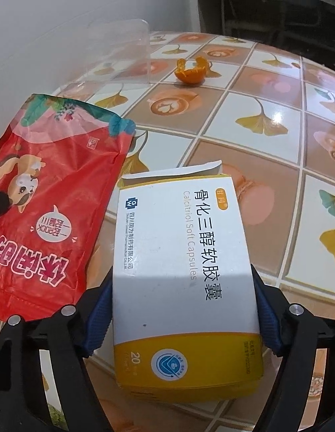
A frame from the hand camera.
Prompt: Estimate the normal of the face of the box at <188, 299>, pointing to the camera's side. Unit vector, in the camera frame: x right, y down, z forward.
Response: x=-0.15, y=-0.49, z=-0.86

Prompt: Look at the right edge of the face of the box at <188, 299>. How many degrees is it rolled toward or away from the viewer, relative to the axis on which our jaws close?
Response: 5° toward

